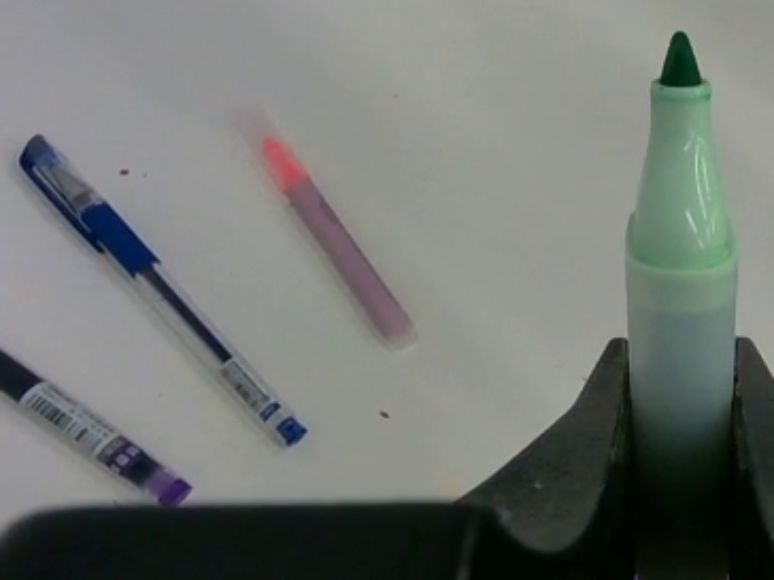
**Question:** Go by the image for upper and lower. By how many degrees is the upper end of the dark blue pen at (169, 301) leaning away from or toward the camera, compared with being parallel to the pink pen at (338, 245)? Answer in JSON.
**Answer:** {"direction": "toward", "degrees": 2}

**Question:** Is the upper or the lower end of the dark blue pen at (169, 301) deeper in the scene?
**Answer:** The upper end.

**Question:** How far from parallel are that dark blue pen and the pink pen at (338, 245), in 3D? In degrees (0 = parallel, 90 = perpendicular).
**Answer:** 8°.

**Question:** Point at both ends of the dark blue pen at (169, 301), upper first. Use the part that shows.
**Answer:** (26, 141) and (295, 442)

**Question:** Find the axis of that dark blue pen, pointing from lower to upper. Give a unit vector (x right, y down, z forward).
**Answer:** [-0.63, -0.73, 0.25]

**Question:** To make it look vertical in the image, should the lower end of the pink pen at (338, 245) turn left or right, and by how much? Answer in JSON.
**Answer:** {"turn": "left", "degrees": 35}

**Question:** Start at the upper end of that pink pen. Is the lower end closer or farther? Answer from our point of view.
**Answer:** Closer.

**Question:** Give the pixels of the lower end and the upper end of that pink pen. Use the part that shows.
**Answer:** (409, 345) and (264, 138)

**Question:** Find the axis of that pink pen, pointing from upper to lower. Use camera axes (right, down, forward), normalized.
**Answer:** [0.53, 0.79, -0.31]

